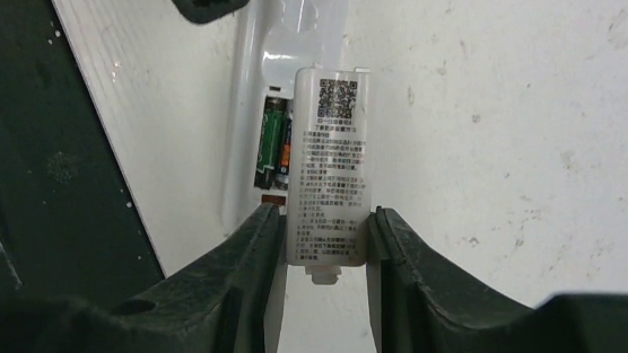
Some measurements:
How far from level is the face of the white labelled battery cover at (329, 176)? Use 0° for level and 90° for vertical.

13 degrees

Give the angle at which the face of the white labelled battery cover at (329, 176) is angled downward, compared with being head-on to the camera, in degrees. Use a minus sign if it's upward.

4

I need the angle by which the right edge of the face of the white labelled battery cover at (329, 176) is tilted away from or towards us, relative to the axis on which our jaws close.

8 degrees away

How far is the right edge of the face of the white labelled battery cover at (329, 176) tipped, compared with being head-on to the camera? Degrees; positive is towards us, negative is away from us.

-8

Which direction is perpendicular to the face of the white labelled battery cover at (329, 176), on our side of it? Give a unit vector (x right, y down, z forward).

[0.10, 0.08, -0.99]

